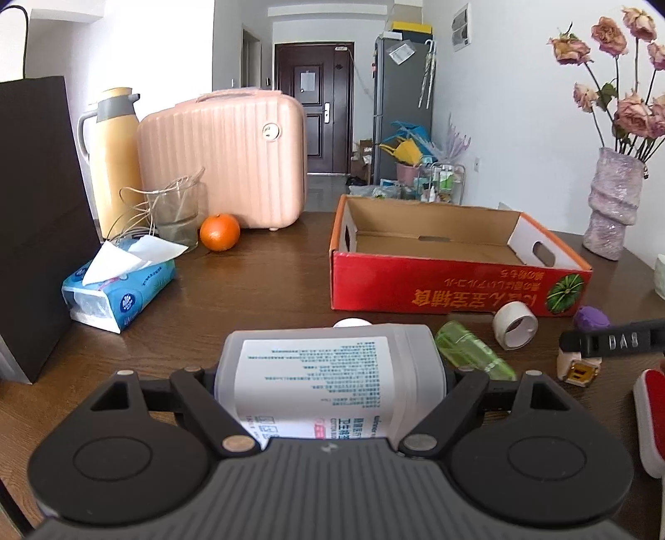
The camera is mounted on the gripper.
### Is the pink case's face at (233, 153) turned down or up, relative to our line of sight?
down

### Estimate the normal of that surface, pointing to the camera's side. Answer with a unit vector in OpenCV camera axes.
[0.01, 0.49, -0.87]

